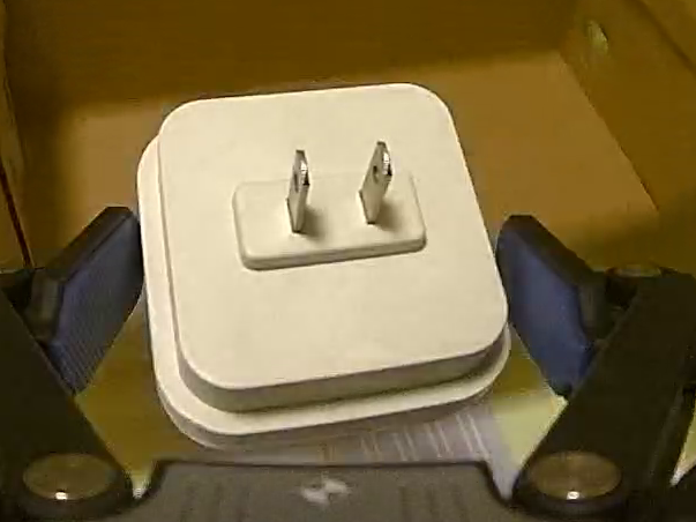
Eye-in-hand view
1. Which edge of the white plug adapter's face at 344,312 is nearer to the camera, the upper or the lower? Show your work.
Normal (right, down, forward): [0.07, -0.46, -0.89]
Result: the lower edge
